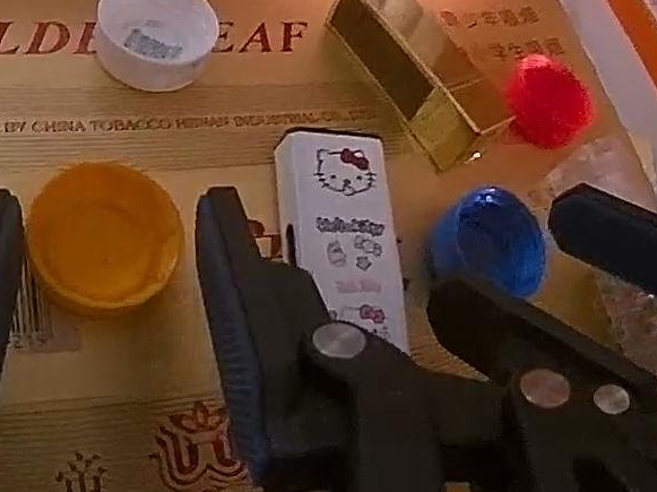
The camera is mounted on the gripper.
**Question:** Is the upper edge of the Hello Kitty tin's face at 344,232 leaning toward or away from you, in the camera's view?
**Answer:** away from me

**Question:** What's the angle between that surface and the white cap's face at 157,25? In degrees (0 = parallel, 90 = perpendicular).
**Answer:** 3°

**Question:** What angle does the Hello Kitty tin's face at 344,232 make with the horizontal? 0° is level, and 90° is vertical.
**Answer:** 4°

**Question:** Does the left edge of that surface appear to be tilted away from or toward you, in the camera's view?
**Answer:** toward me

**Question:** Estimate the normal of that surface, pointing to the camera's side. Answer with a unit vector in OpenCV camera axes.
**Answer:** (0.44, -0.34, -0.83)

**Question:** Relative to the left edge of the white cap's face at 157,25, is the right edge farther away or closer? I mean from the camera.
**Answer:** farther away

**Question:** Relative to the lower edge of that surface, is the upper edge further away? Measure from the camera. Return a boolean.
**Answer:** true

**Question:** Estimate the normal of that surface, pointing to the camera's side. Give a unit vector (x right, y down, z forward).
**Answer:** (0.42, -0.38, -0.82)

